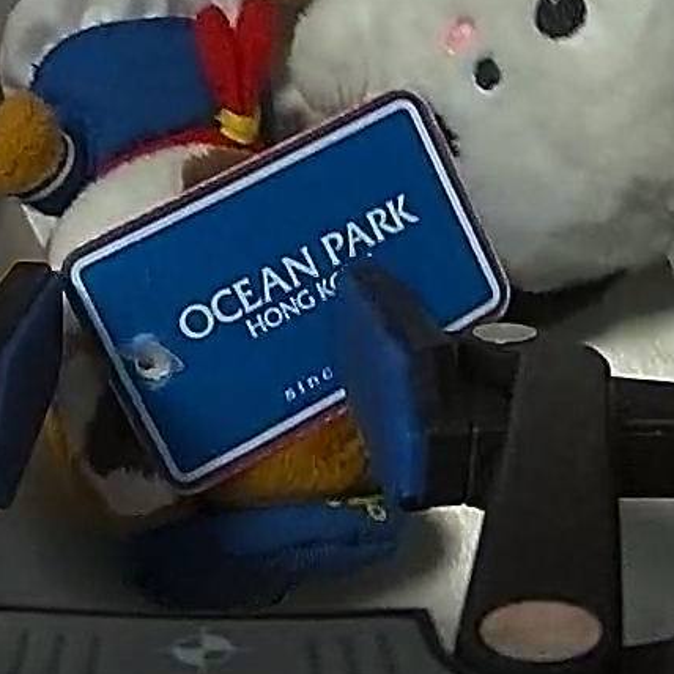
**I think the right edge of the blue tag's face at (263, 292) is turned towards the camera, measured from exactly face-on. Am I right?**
No.

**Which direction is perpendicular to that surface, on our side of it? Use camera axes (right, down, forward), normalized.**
[0.25, 0.02, -0.97]

